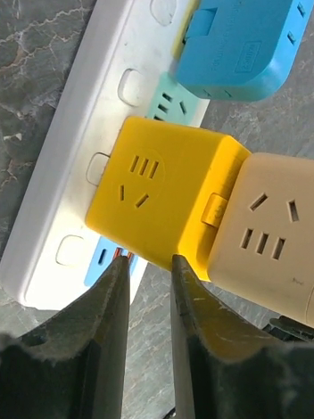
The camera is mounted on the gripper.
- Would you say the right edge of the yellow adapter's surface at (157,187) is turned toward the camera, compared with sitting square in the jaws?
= yes
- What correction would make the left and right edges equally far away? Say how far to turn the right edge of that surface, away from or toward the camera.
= turn it away from the camera by 34 degrees
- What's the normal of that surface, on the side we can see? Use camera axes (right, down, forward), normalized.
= x=-0.53, y=-0.23, z=-0.81
